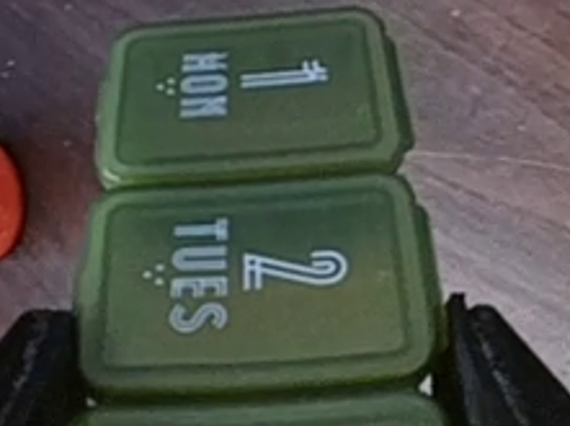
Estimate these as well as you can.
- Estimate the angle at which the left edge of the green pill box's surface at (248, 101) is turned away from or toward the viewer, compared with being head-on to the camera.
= 8 degrees away from the viewer
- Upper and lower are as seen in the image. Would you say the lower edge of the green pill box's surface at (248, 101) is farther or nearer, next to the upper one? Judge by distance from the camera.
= nearer
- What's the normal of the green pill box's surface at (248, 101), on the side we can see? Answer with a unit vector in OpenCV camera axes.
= (-0.07, -0.53, -0.84)
